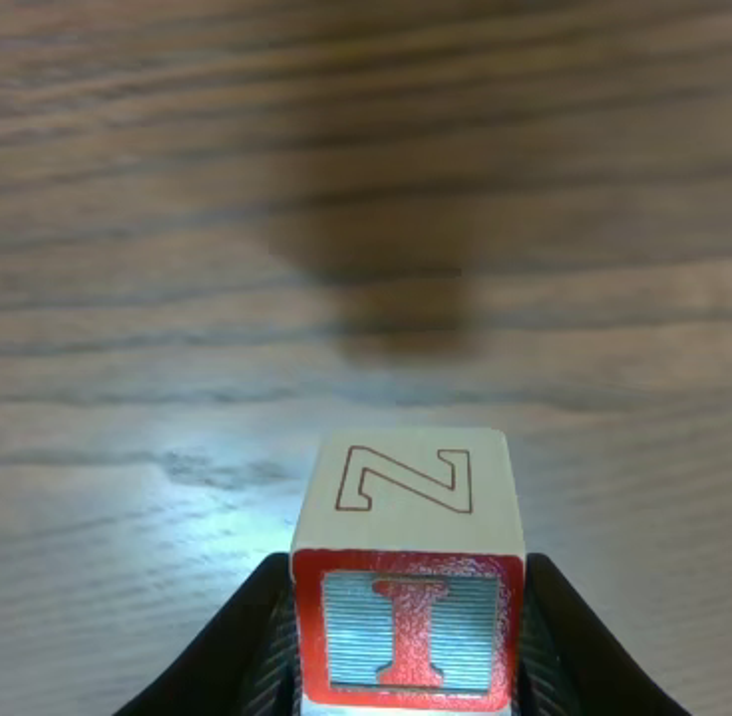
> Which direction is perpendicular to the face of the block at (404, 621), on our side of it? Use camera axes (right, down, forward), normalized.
[-0.10, 0.31, -0.95]
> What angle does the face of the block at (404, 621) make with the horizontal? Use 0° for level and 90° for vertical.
6 degrees
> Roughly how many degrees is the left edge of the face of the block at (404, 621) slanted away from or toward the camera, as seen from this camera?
3 degrees away from the camera
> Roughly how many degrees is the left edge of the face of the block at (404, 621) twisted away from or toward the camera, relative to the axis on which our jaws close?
3 degrees away from the camera
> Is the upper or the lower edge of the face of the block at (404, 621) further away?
The lower edge
